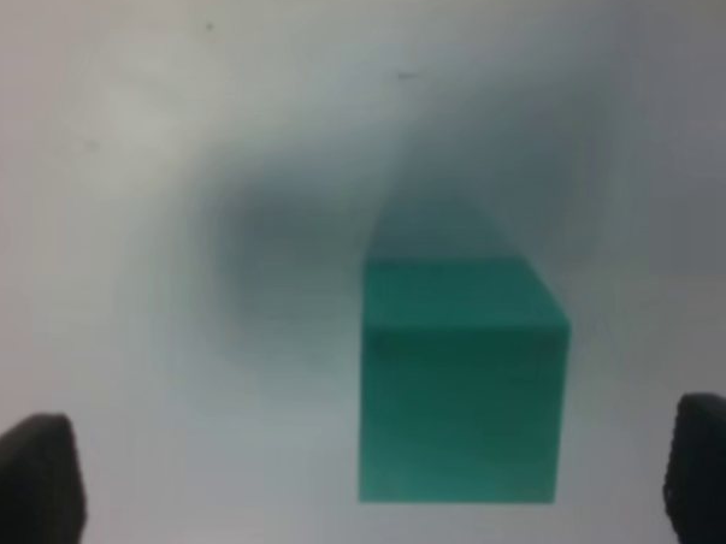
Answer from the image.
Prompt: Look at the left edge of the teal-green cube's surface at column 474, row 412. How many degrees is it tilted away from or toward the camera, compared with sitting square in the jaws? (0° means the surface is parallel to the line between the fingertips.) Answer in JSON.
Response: {"direction": "away", "degrees": 1}

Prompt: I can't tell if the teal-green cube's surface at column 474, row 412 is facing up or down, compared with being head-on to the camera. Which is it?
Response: Down.

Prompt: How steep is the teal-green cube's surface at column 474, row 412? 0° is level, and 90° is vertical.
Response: 4°.

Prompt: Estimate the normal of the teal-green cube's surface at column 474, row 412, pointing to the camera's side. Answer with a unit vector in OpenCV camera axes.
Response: (0.04, 0.22, -0.97)

